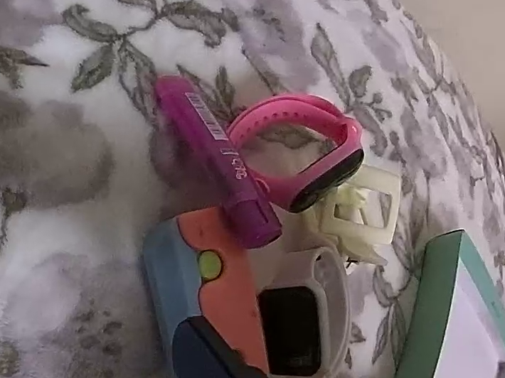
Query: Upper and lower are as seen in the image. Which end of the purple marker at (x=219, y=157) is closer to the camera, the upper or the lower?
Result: The lower end
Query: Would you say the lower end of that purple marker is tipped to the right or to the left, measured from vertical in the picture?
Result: To the right
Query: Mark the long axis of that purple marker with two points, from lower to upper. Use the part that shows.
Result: (x=267, y=244) and (x=163, y=74)
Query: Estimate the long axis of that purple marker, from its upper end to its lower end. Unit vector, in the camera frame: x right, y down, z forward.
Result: (0.50, 0.79, -0.36)
